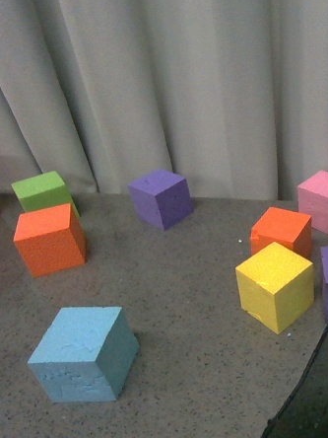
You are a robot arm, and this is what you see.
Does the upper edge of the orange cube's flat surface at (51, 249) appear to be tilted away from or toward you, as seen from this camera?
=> Toward.
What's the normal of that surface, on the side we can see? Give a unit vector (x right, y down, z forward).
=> (0.16, 0.52, -0.84)
